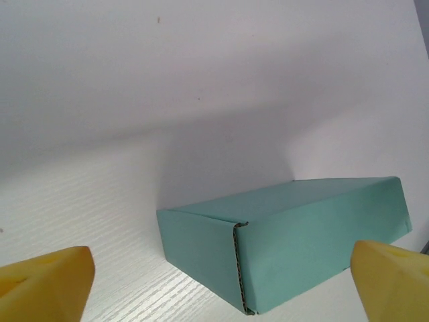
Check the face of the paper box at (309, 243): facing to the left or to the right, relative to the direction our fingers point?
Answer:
right
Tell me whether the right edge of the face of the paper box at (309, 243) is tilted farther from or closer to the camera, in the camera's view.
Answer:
farther
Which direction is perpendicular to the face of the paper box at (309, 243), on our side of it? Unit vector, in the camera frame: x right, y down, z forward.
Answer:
x=0.50, y=-0.12, z=-0.86
